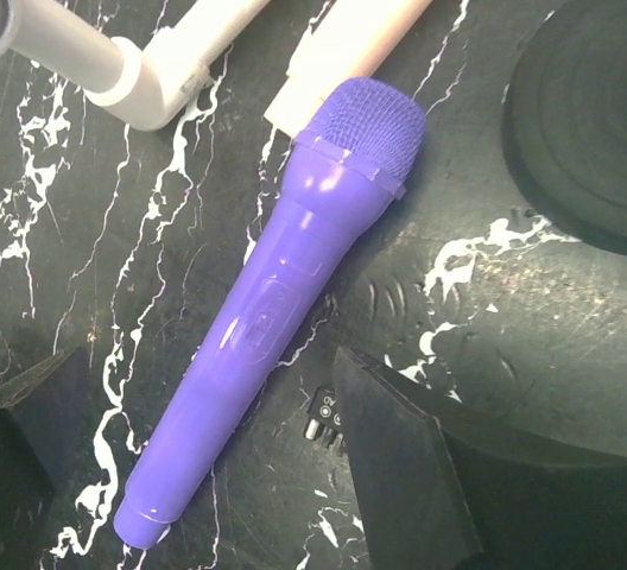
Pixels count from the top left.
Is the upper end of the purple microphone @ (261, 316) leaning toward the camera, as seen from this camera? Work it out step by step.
Ends: upper (395, 89); lower (126, 543)
Axis, lower to upper (right, down, forward): x=0.51, y=-0.84, z=-0.18
Result: yes
